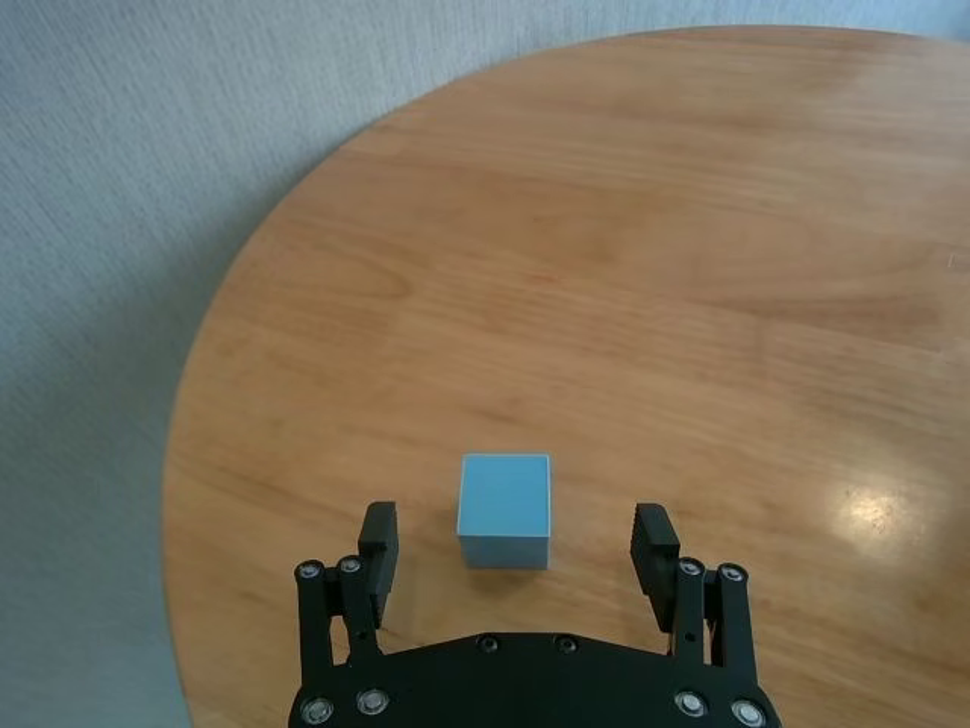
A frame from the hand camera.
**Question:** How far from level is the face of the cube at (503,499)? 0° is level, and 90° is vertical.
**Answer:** 0°.

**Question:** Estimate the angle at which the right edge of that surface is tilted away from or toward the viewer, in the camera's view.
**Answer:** 4° toward.

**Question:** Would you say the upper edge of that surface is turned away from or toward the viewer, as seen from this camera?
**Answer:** Away.

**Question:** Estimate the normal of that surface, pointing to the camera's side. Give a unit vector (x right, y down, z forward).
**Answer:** (-0.08, -0.62, -0.78)

